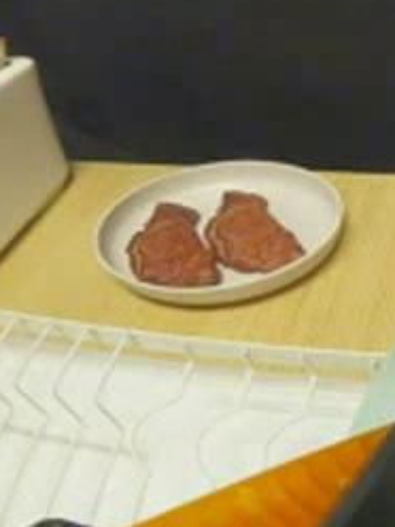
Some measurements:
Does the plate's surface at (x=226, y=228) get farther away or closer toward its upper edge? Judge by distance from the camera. Farther away.
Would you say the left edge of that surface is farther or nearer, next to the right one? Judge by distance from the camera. Farther.
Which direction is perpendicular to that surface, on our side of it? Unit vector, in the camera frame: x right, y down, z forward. [-0.21, -0.76, -0.62]
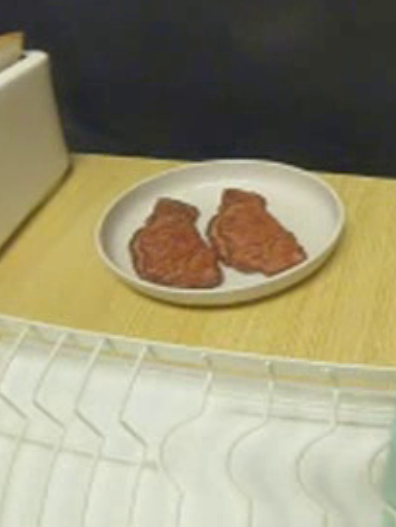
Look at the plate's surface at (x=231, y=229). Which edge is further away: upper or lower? Upper.
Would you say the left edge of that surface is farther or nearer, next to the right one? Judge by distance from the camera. Farther.
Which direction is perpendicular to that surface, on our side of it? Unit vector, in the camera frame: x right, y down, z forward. [-0.15, -0.73, -0.67]
